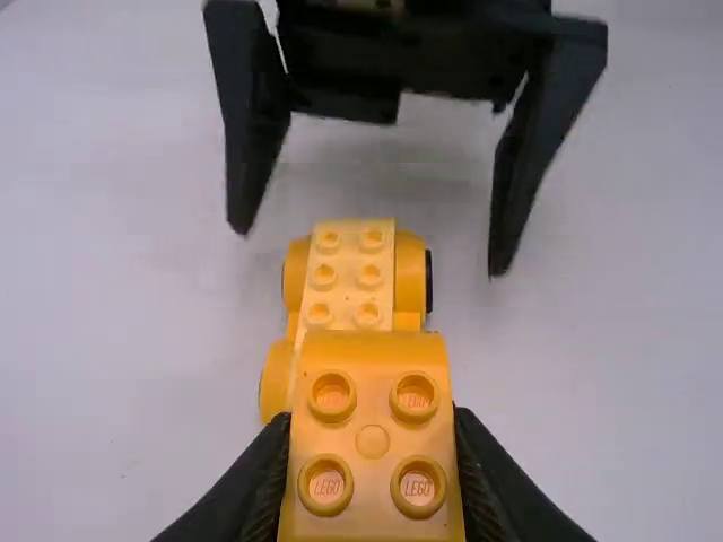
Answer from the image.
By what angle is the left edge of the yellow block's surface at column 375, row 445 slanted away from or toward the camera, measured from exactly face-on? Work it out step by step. Normal (right, down, forward): x=0.00, y=-0.58, z=-0.81
Result: 1 degree toward
